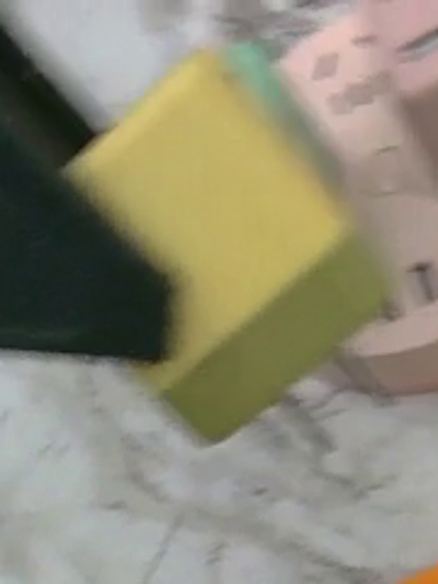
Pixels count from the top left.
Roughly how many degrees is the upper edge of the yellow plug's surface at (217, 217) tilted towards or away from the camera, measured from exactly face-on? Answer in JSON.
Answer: {"direction": "towards", "degrees": 7}
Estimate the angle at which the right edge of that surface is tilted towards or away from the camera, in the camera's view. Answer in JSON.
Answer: {"direction": "towards", "degrees": 1}
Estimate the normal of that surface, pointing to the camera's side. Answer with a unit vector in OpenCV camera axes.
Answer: [-0.03, 0.18, -0.98]
